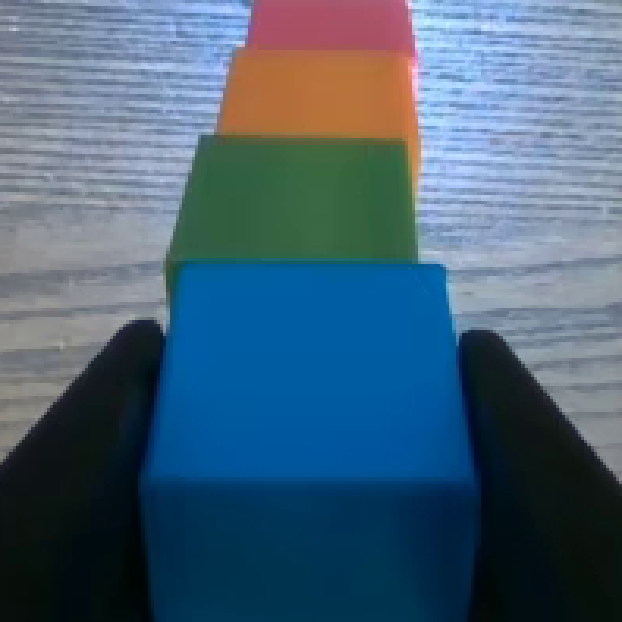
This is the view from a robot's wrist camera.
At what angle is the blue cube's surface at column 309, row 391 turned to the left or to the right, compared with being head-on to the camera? right by 2 deg
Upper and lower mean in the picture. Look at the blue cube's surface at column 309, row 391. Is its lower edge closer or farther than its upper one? closer
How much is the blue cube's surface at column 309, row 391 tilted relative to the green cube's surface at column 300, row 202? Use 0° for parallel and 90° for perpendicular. 4 deg
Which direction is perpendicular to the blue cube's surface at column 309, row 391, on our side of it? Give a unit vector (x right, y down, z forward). [0.03, -0.71, -0.70]
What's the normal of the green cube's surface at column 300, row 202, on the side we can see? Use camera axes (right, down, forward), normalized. [-0.01, -0.66, -0.75]
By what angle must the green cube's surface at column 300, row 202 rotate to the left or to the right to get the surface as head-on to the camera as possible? turn it right by 2 deg
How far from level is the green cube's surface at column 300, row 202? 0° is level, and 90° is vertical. 80 deg
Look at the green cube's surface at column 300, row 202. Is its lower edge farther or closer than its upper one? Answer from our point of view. closer
